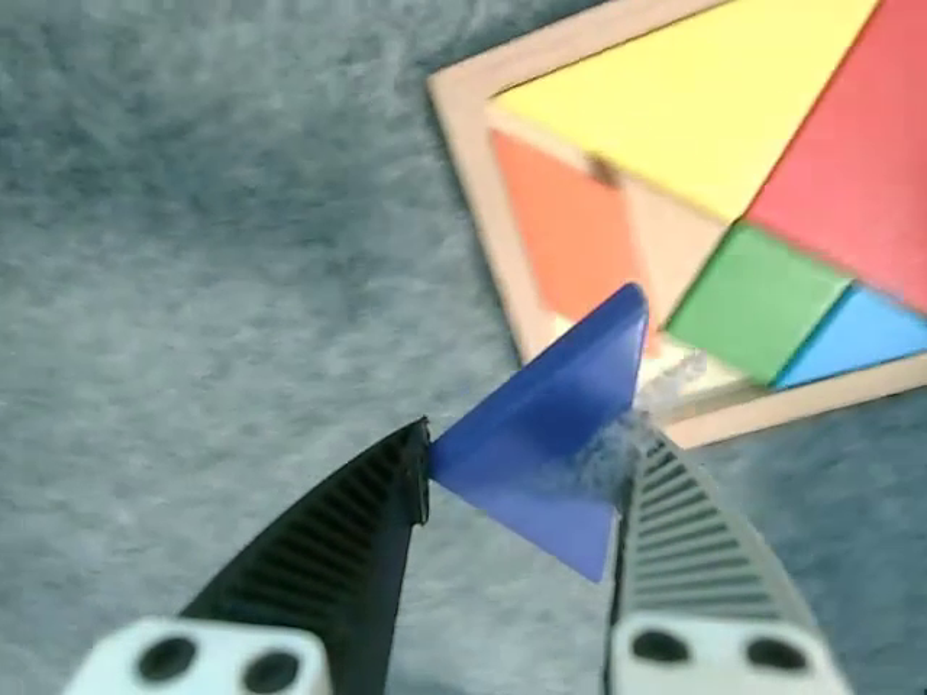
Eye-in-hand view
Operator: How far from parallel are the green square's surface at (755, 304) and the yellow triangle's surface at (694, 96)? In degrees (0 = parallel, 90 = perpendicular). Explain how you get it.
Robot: Normal (right, down, forward): (-0.03, 0.40, -0.92)
Other normal: (-0.07, 0.38, -0.92)
Result: 2 degrees
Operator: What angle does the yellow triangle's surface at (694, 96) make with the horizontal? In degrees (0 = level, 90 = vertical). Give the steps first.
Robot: Normal (right, down, forward): (-0.07, 0.38, -0.92)
Up: (-0.06, 0.39, -0.92)
Result: 1 degree
